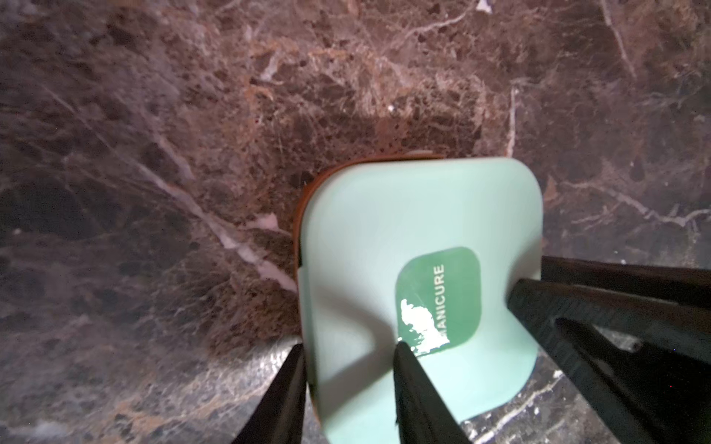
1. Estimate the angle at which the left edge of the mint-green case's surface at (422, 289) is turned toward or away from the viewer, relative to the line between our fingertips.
toward the viewer by 18 deg
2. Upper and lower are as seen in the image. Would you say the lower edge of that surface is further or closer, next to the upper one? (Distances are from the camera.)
further
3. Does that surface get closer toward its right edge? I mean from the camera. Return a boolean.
false
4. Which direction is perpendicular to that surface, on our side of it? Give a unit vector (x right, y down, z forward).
(0.33, 0.12, -0.93)
